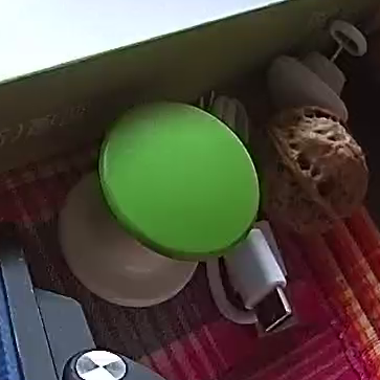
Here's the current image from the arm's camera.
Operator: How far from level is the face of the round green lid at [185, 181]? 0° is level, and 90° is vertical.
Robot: 1°.
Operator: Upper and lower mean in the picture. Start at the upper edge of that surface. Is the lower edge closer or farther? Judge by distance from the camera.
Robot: Closer.
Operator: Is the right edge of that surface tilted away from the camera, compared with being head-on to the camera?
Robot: Yes.
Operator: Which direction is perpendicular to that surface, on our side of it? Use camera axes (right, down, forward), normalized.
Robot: [0.40, -0.49, -0.78]
